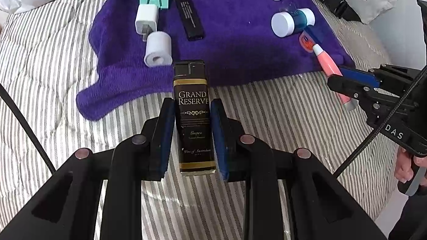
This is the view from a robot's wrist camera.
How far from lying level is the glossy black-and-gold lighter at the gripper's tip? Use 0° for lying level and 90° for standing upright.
5 degrees
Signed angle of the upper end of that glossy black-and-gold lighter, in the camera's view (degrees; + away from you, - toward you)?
9
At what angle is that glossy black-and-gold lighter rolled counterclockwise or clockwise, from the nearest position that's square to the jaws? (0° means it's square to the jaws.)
3 degrees CCW
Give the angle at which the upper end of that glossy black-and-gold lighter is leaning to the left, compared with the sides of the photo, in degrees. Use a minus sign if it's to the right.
3
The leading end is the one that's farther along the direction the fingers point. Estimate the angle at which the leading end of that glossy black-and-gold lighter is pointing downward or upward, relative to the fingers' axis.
48 degrees up
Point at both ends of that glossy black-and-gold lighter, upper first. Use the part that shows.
<190, 59> and <195, 175>
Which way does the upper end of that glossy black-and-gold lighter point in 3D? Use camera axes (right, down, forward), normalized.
(-0.08, -0.99, 0.12)
